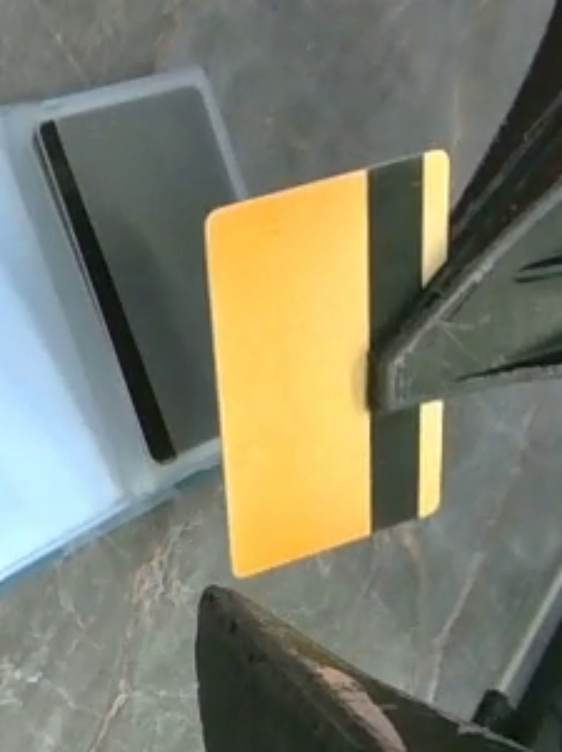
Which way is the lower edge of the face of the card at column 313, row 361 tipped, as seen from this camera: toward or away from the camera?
away
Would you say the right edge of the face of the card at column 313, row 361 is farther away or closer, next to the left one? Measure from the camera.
farther away
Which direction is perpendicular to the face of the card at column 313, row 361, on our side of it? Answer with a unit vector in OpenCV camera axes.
x=0.49, y=0.33, z=-0.81
